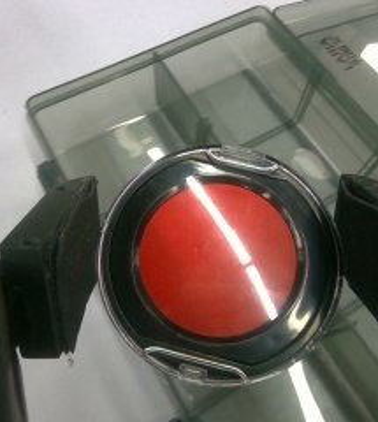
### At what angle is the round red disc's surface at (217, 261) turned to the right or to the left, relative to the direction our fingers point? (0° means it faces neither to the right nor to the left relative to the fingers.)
To the left by 2°

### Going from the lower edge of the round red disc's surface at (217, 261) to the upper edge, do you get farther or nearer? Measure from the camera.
Farther

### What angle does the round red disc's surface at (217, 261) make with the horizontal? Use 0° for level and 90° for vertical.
6°

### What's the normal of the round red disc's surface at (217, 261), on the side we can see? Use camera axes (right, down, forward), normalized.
(-0.02, -0.30, -0.95)

